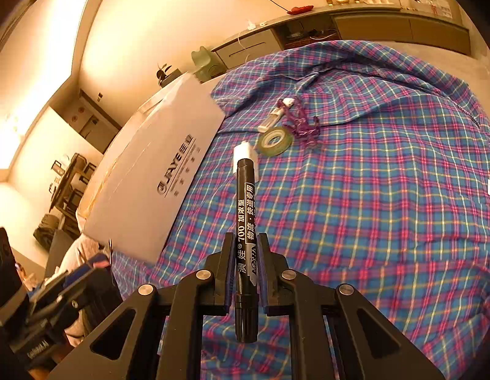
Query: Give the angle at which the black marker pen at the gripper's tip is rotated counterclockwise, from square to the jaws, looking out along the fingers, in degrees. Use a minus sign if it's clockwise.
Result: 0
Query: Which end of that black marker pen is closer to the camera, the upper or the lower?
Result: the lower end
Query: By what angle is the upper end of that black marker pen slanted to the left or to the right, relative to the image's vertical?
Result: 0 degrees
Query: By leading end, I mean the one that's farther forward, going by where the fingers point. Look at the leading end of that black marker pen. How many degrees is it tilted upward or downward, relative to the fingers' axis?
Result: upward by 46 degrees
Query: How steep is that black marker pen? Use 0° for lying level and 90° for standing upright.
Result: 6 degrees
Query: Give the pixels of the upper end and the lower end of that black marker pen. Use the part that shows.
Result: column 245, row 158 and column 246, row 342
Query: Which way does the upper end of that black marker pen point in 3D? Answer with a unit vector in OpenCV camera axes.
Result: [0.00, -0.87, 0.49]
